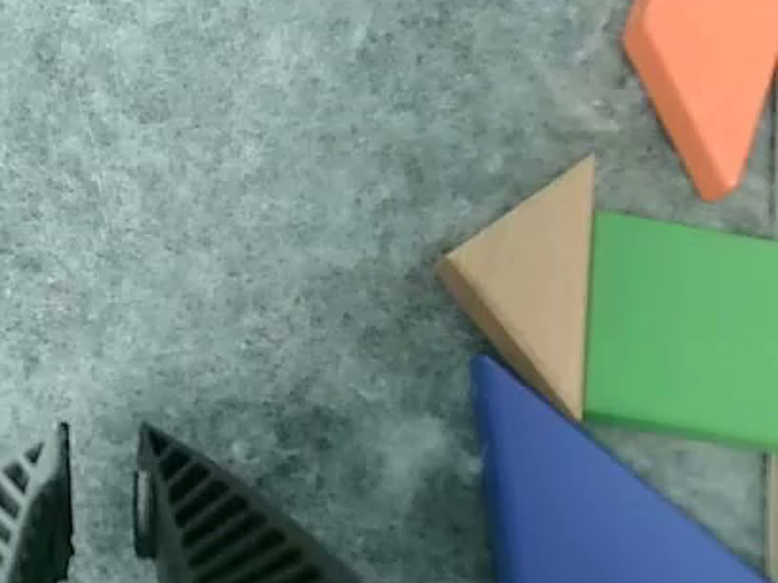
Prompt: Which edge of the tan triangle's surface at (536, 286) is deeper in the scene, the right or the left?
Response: The right edge

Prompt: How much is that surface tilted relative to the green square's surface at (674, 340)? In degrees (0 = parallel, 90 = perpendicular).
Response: 1 degree

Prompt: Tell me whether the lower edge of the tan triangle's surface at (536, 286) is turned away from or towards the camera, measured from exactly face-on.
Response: Towards

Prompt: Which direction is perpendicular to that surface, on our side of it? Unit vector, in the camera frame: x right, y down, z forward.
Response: x=0.23, y=-0.28, z=-0.93

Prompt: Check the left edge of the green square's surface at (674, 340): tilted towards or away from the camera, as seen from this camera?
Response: Towards

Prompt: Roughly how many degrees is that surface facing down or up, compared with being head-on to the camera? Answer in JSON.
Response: {"direction": "up", "degrees": 14}

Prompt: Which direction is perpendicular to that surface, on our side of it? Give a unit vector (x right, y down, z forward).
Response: x=0.23, y=-0.27, z=-0.94

